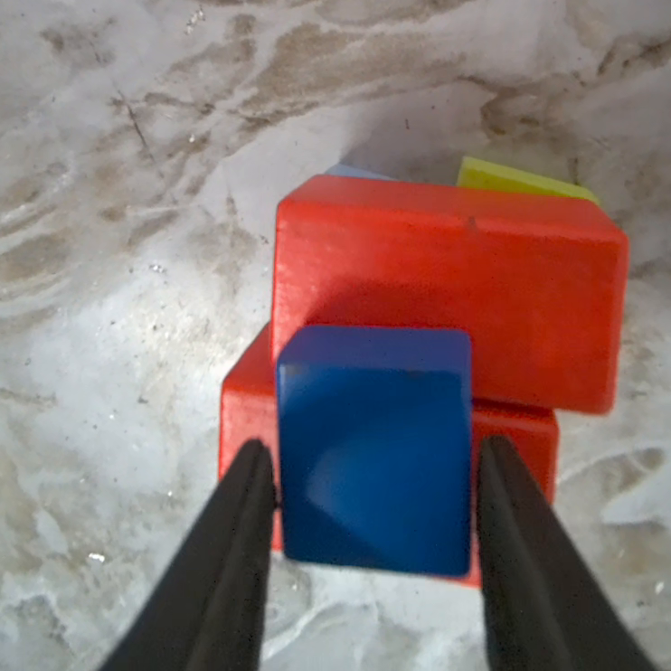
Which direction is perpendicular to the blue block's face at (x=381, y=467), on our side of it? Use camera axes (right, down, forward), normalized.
x=-0.17, y=0.35, z=-0.92

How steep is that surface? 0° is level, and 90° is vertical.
3°

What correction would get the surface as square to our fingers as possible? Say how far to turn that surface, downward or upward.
turn it 24° downward

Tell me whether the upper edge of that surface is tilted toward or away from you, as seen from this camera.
toward me

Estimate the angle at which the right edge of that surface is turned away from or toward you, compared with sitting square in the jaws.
7° toward me

